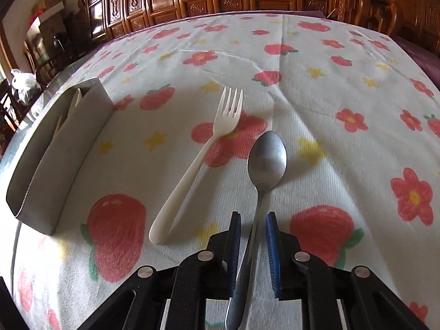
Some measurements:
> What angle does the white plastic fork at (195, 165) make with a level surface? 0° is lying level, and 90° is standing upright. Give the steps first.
Ends: upper (243, 91); lower (153, 243)
Axis, lower to upper (right, down, forward): x=0.44, y=-0.80, z=0.40
Up: x=-0.19, y=-0.55, z=-0.82
Result: 2 degrees
